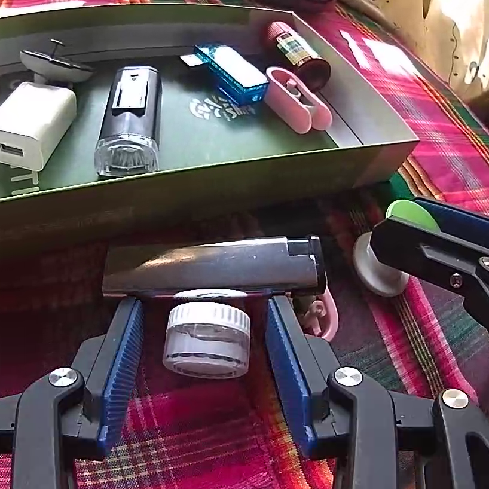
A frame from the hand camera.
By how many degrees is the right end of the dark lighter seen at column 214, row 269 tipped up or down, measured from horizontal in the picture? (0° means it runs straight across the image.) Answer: Up by 3°.
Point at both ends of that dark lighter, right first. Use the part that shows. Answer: column 326, row 262 and column 101, row 272
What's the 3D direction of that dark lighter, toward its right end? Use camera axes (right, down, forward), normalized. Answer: [1.00, -0.05, 0.02]
